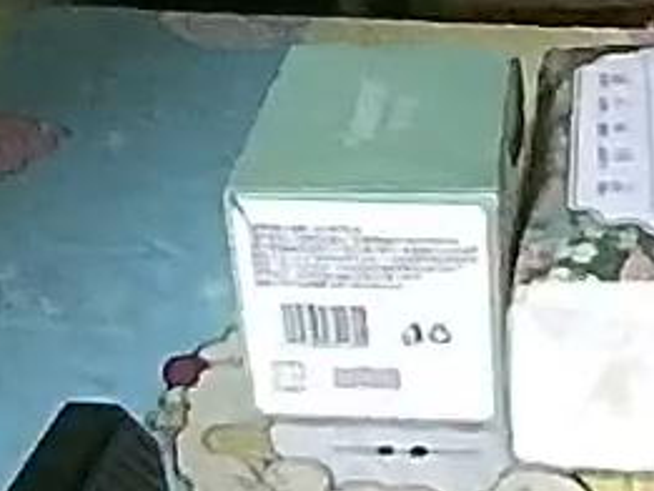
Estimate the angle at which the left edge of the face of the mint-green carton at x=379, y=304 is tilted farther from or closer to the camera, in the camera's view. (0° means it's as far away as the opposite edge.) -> farther by 9 deg
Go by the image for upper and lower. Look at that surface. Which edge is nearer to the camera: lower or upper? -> upper
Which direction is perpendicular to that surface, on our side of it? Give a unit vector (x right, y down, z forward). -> x=-0.16, y=0.47, z=-0.87
